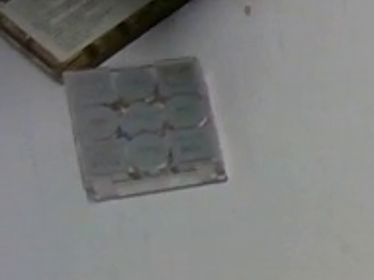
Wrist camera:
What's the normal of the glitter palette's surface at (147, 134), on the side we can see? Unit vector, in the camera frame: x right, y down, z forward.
(-0.28, -0.56, -0.78)
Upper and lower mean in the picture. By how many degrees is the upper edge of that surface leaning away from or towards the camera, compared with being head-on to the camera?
Away by 36 degrees.
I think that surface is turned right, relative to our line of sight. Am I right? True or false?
False.
